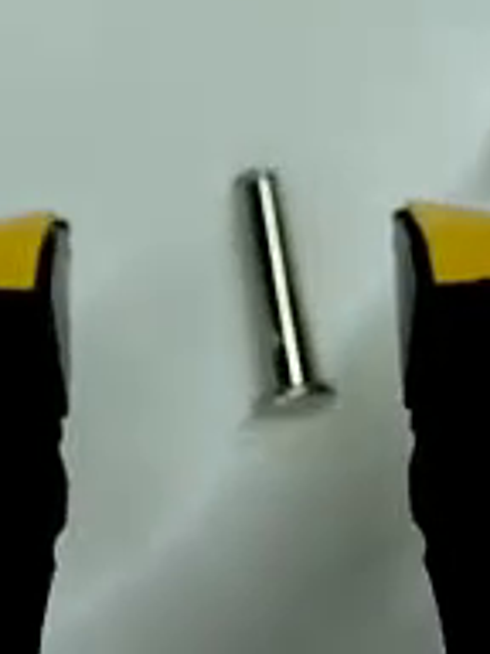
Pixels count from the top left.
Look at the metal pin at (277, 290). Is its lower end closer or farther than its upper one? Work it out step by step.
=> Ends: lower (298, 408); upper (256, 170)
Axis, upper to lower (right, down, forward): [0.14, 0.94, -0.31]
Result: closer
